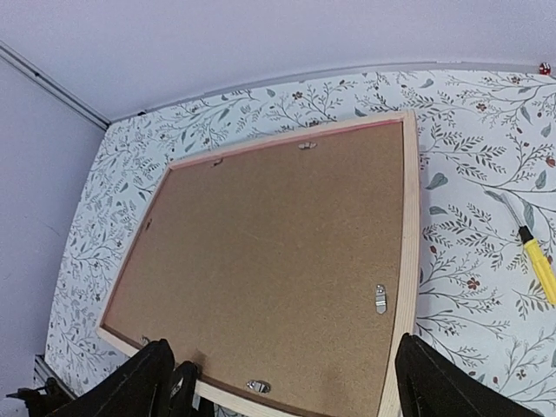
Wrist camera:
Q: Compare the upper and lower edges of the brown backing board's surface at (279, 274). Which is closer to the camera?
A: The lower edge
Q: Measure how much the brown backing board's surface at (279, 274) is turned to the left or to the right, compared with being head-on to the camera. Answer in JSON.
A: {"direction": "left", "degrees": 31}
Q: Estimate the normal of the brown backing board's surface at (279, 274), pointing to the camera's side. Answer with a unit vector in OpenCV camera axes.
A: (-0.49, -0.50, -0.71)
